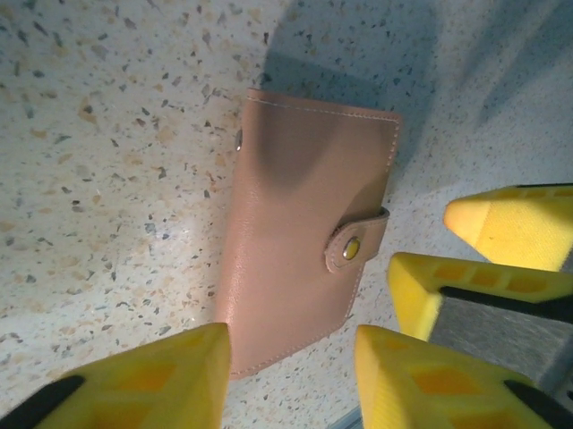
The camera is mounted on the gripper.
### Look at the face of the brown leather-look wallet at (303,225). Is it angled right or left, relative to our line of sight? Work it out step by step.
Normal (right, down, forward): (0.61, 0.36, -0.71)
Result: right

